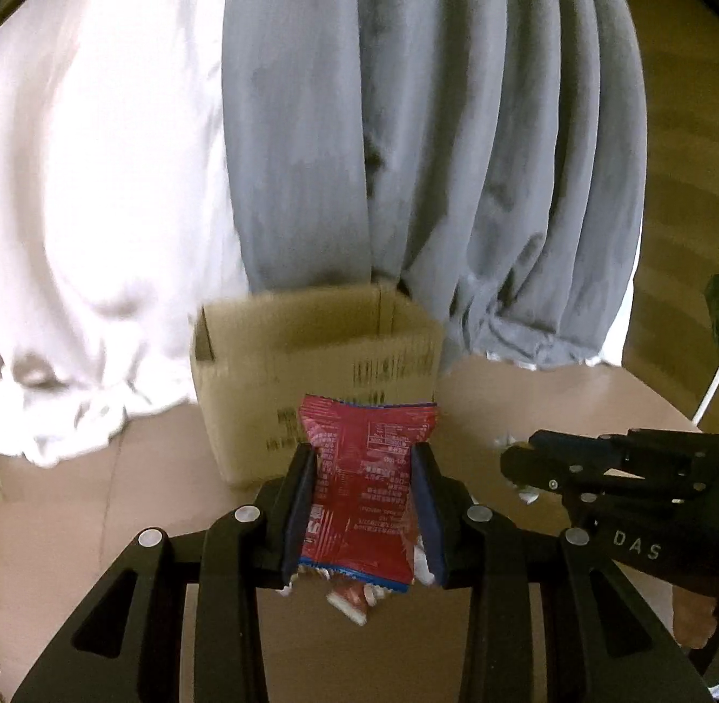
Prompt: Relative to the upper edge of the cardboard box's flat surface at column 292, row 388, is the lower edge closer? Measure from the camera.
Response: Nope

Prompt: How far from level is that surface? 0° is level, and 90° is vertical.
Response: 90 deg

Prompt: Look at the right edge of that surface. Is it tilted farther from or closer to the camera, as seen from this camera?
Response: Farther from the camera

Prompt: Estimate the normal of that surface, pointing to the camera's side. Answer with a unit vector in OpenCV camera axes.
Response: x=0.35, y=0.48, z=-0.81

